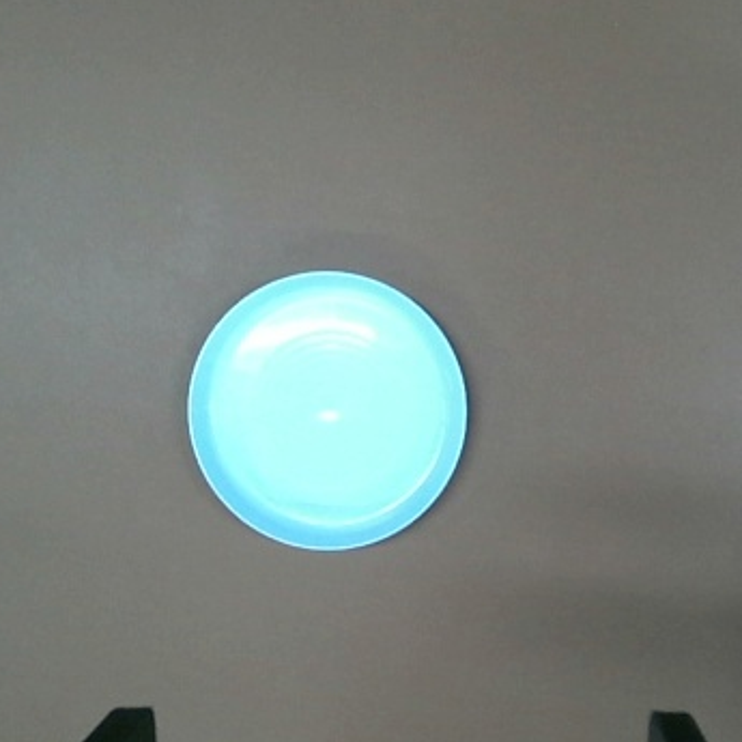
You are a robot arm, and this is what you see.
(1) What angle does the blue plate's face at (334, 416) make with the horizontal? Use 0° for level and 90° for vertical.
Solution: 1 degree.
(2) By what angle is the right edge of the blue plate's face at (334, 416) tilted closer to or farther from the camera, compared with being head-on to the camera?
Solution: Closer to the camera by 8 degrees.
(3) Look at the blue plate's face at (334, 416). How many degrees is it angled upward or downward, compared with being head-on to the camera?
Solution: Downward by 3 degrees.
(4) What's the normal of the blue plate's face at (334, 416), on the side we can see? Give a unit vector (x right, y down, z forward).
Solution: x=-0.09, y=0.00, z=-1.00
